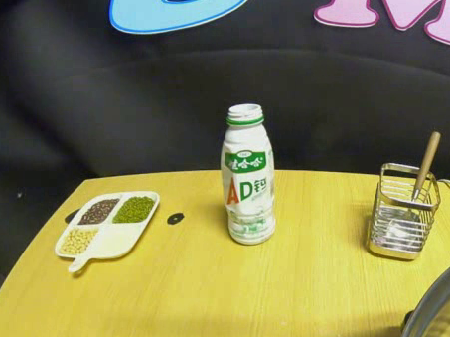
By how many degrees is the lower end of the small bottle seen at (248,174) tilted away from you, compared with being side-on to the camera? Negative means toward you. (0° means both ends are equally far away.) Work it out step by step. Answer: Ends: lower (254,244); upper (245,104)
Axis, upper to lower (right, down, forward): [0.10, 0.94, 0.33]
Result: 22
